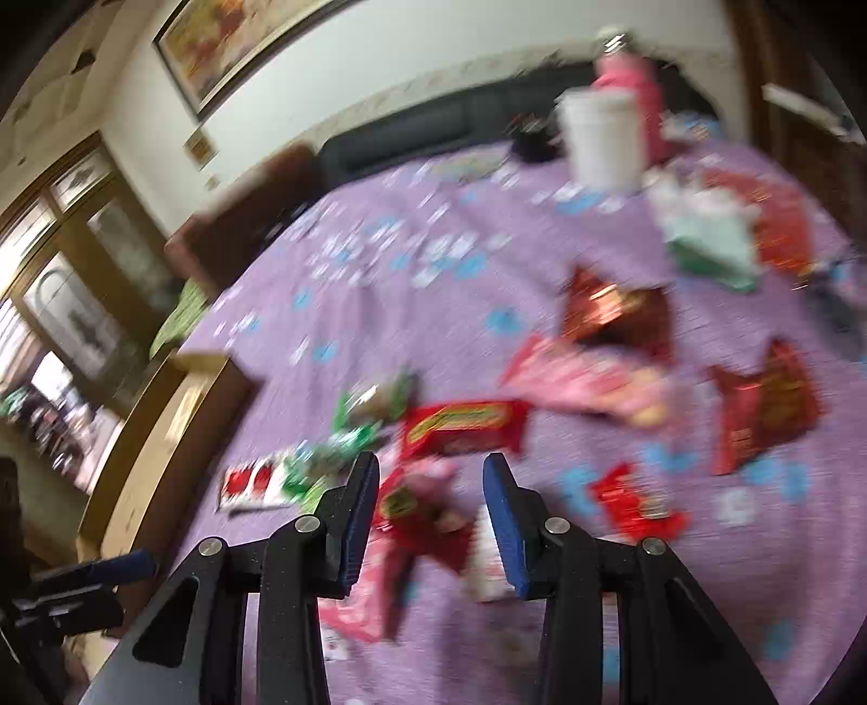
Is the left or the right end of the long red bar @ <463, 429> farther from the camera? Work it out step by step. Ends: right <531, 420>; left <394, 436>
Axis, left to right (right, down, forward): x=0.95, y=-0.17, z=-0.27
Result: left
